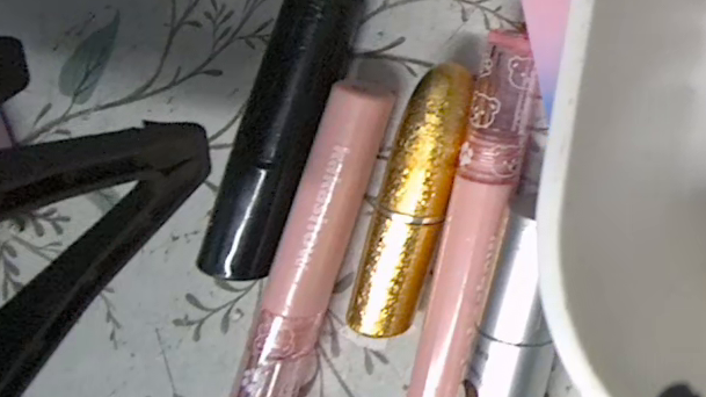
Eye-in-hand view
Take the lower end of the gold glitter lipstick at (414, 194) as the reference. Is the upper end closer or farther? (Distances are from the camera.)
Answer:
closer
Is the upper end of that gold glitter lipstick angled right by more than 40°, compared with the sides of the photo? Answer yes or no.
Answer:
no
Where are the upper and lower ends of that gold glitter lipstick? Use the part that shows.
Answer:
(449, 62) and (375, 338)
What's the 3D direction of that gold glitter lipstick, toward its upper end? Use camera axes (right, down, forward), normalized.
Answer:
[0.18, -0.92, -0.35]
